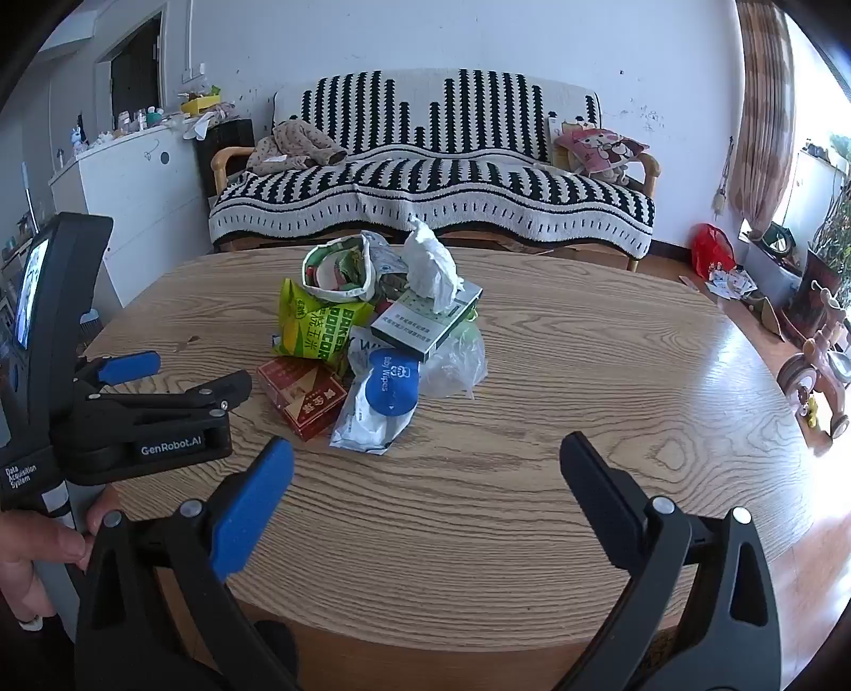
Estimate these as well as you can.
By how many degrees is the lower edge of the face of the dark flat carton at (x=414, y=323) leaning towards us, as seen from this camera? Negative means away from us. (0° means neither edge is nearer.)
44
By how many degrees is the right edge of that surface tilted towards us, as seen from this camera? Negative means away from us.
2
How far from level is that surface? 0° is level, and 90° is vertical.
10 degrees.
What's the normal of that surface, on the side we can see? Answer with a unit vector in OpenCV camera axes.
x=0.00, y=-0.64, z=-0.77
